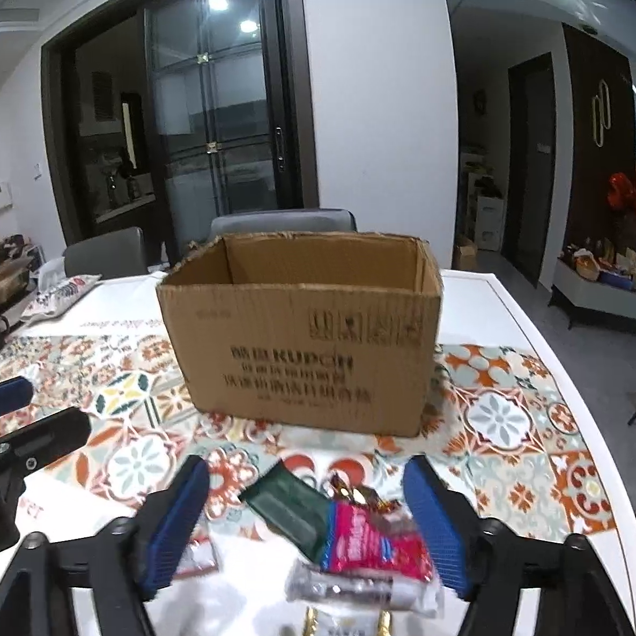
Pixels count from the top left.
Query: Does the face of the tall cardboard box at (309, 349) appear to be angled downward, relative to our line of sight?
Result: yes
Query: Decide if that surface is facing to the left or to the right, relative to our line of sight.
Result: left
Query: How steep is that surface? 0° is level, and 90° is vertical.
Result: 88°
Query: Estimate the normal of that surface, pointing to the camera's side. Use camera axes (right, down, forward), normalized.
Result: [-0.20, 0.51, -0.83]
